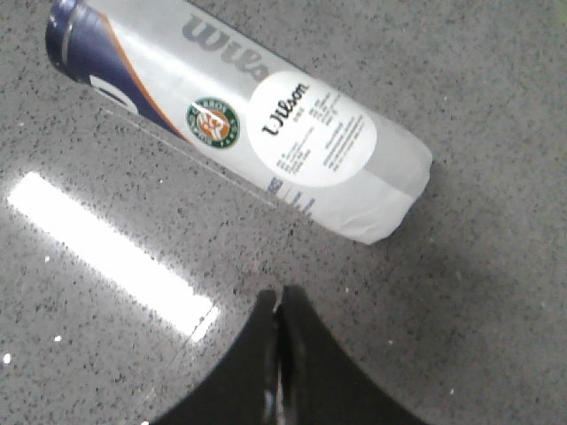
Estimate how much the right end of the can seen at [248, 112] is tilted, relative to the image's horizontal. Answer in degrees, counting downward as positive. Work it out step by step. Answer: Ends: right [414, 204]; left [53, 3]
Result: 29
